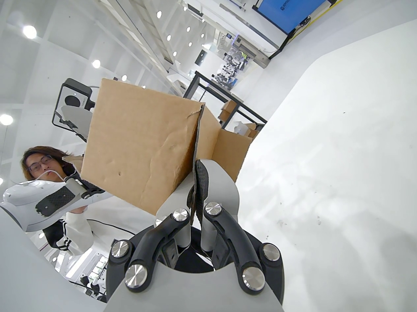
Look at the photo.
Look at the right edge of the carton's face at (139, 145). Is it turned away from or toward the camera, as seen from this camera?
Toward the camera
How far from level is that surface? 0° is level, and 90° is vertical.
70°
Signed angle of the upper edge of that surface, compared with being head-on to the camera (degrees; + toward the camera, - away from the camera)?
-5
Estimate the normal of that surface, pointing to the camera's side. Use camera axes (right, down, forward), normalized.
(-0.20, -0.02, -0.98)
